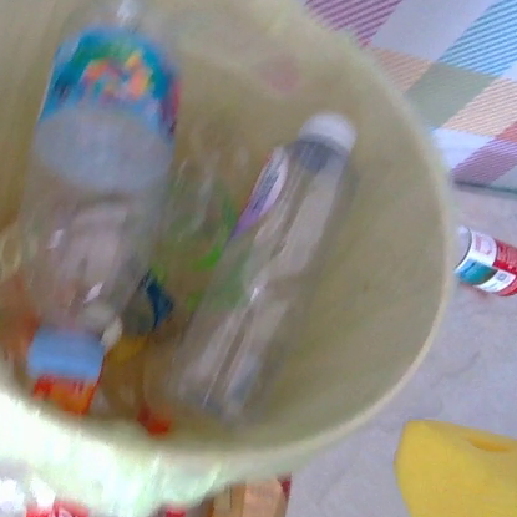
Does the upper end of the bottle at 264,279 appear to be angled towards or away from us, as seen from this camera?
away
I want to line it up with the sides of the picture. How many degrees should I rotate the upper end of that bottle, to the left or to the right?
turn it left by 26°
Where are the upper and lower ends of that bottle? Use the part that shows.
341,116 and 189,433
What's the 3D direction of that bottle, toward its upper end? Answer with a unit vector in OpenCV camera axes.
x=0.41, y=-0.87, z=0.27
